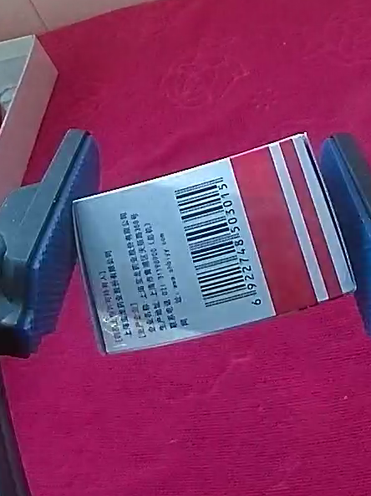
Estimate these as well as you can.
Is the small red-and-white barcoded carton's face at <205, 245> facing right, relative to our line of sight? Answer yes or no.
no

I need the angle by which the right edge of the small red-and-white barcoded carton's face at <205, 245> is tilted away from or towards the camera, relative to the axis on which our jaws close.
12 degrees towards the camera

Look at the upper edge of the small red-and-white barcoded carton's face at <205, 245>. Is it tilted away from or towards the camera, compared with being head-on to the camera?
away from the camera

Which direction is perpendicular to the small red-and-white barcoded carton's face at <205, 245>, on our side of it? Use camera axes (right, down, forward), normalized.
x=-0.23, y=-0.21, z=-0.95

